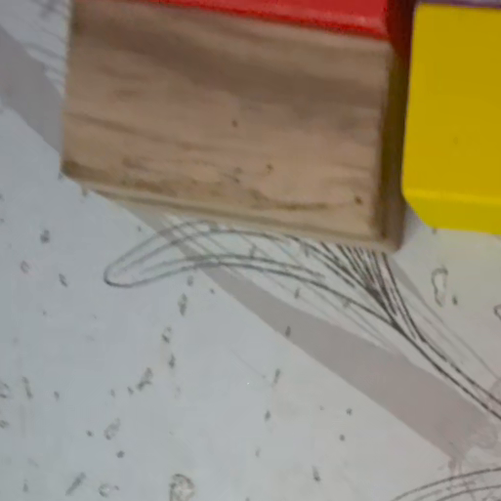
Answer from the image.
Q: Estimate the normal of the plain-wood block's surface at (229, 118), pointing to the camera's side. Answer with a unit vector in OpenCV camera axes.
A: (-0.49, -0.25, -0.83)
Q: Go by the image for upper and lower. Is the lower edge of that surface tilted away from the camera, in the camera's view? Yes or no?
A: No
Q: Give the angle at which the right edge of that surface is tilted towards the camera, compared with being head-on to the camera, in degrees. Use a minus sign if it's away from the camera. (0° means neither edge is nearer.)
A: 32
